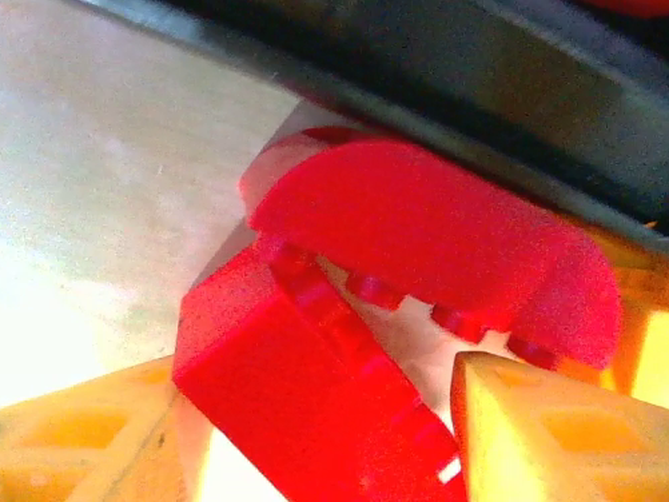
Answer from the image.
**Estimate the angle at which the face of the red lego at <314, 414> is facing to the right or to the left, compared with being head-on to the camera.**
Right by 2°

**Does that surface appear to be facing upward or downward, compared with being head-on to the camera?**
Down

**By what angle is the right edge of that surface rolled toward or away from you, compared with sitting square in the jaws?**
Away by 4°

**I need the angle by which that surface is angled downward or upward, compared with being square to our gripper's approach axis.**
Up by 18°

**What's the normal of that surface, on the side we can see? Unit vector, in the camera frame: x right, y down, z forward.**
(0.07, 0.32, -0.94)

